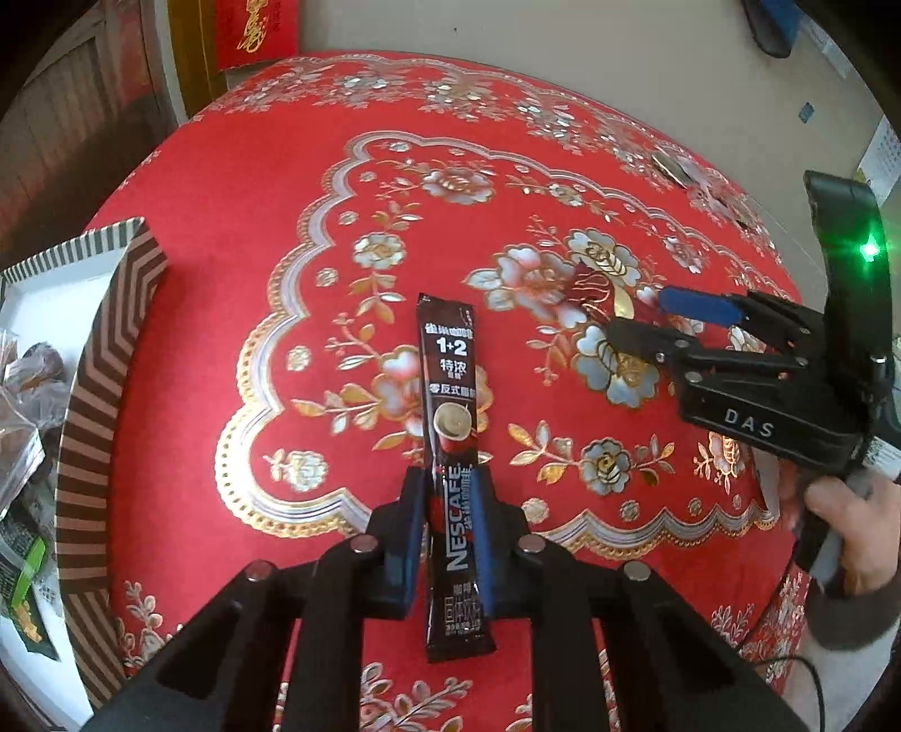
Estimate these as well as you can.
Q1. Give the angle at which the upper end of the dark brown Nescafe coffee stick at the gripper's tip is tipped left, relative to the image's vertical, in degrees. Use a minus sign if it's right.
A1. 1

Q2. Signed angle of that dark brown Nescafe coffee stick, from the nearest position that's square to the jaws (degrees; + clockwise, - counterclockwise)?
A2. -1

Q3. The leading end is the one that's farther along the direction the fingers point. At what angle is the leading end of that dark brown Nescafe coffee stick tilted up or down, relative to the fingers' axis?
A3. 54 degrees up.

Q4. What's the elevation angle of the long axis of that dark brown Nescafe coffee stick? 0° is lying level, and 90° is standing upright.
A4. 0 degrees.

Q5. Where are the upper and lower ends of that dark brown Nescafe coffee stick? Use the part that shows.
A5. column 448, row 293 and column 451, row 661

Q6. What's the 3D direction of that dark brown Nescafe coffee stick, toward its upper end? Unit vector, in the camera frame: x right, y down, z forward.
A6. (-0.01, -0.91, 0.41)

